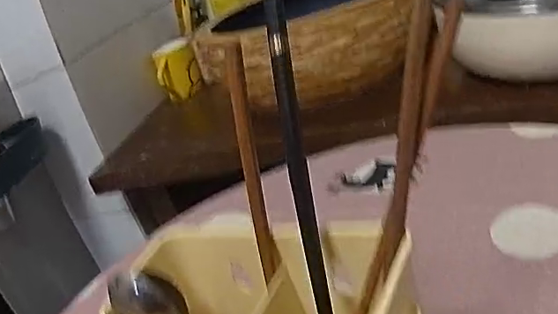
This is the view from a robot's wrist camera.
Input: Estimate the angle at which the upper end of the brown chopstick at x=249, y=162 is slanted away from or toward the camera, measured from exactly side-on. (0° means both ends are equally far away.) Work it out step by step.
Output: Ends: upper x=230, y=42; lower x=273, y=282
Axis, lower to upper (right, down, forward): (-0.16, -0.96, -0.22)
Result: Toward by 13°.
